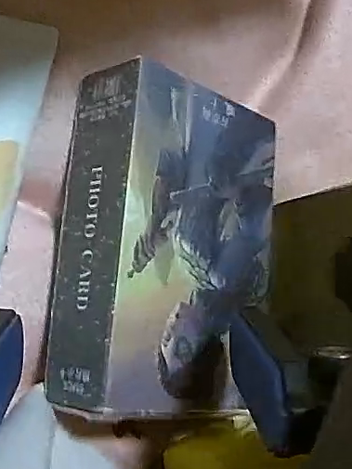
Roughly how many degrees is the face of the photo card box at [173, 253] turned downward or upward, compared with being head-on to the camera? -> up by 5 degrees
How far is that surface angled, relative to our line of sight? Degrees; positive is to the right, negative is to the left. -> 41
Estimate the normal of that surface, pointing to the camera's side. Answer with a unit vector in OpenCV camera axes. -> x=0.66, y=-0.09, z=-0.75
